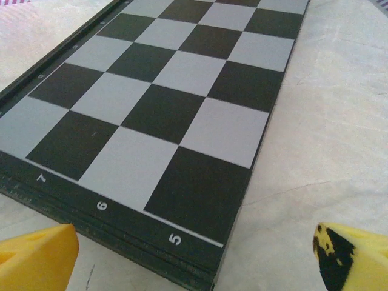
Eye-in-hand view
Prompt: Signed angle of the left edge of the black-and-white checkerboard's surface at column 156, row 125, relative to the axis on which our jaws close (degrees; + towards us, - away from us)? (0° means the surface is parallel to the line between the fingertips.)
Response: -3

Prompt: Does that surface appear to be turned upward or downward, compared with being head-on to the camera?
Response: upward

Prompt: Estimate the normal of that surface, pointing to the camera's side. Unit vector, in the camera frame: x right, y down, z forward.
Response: x=-0.06, y=-0.57, z=-0.82

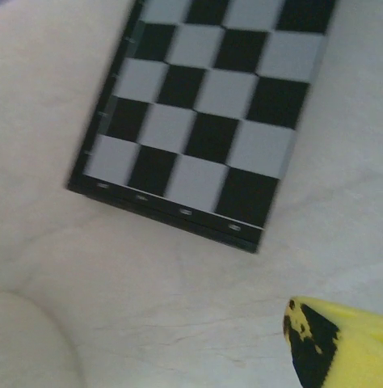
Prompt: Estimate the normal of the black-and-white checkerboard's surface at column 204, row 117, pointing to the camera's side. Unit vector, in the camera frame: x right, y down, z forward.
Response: x=-0.15, y=-0.18, z=-0.97

